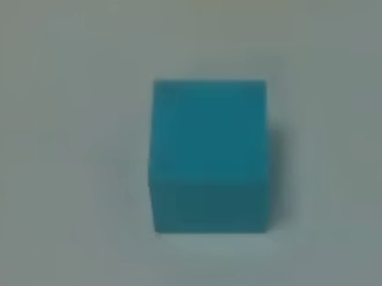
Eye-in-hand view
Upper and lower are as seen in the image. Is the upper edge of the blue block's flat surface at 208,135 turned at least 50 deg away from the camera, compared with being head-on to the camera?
No
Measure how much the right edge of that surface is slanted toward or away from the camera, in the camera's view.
1 deg away from the camera
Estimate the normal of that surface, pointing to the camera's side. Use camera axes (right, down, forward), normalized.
x=0.00, y=-0.49, z=-0.87
